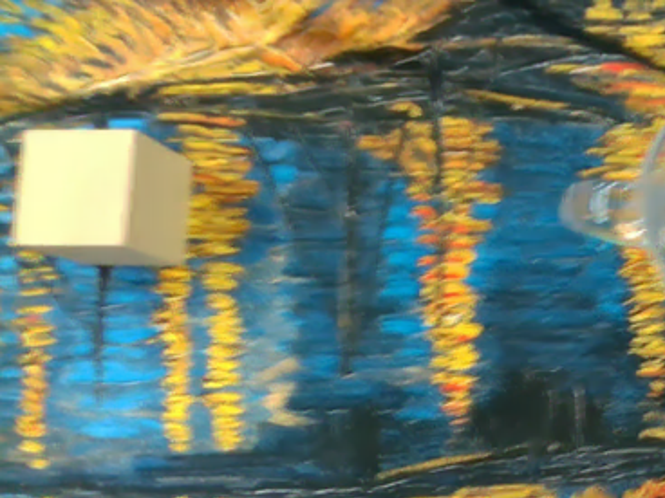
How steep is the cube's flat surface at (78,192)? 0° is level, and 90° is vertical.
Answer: 4 degrees
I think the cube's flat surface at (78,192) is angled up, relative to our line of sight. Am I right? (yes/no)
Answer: Yes
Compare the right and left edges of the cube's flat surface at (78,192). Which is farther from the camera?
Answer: The left edge
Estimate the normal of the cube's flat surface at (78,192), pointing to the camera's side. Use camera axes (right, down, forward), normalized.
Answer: [-0.28, -0.09, -0.96]
